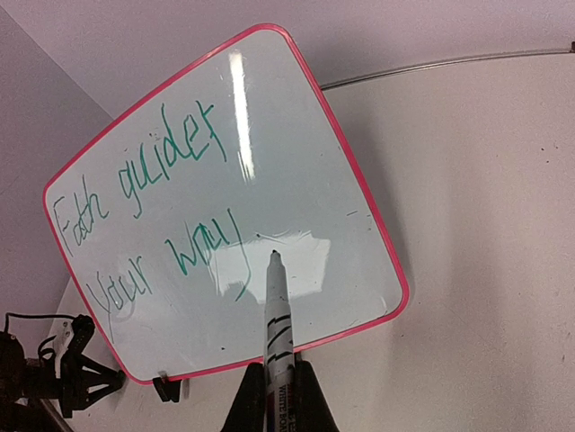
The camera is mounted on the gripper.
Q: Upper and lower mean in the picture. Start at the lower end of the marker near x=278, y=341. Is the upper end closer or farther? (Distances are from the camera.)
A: Farther
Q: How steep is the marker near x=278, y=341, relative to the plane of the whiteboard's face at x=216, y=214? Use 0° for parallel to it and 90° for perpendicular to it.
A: 66 deg
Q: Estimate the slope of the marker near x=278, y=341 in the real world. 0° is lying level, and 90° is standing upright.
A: 19 deg
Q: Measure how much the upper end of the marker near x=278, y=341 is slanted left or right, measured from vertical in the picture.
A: 2 deg left
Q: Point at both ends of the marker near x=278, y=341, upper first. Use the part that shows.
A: x=276, y=250 and x=281, y=431
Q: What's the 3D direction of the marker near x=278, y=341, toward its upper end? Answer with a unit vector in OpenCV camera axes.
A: (-0.04, -0.51, 0.86)
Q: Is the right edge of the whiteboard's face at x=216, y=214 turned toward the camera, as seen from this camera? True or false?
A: True
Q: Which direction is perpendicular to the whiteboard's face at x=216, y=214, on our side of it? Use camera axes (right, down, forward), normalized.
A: (-0.18, 0.18, -0.97)
